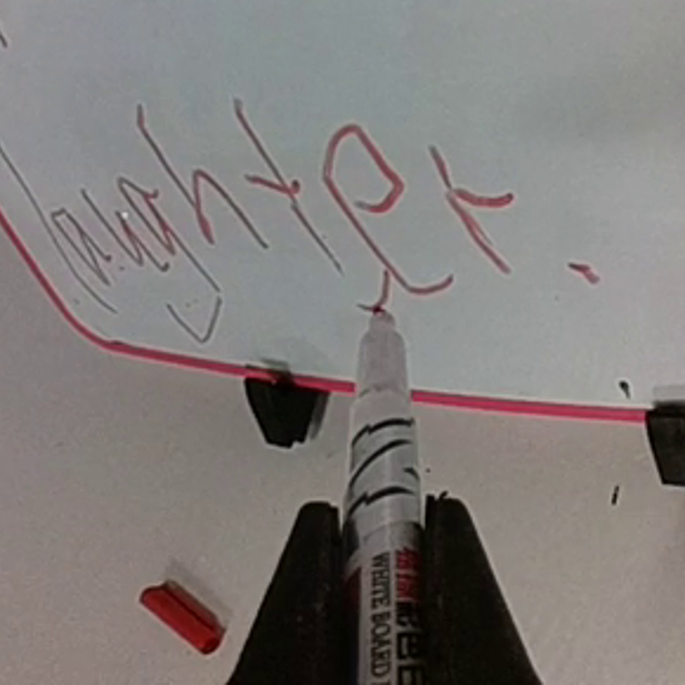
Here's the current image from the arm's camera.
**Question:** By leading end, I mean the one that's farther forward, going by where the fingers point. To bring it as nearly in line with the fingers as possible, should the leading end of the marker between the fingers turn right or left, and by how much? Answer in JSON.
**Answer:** {"turn": "none", "degrees": 0}

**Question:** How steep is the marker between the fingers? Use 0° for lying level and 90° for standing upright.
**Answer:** 37 degrees

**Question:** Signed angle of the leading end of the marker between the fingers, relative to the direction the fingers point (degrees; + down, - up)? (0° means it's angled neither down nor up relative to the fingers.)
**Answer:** 15

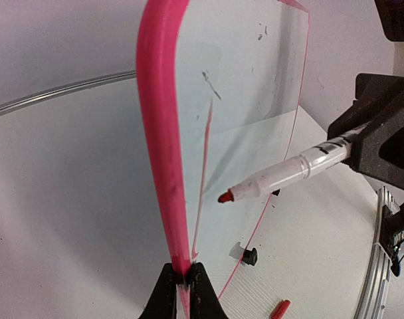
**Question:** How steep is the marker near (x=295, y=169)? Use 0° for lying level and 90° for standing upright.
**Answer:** 27 degrees

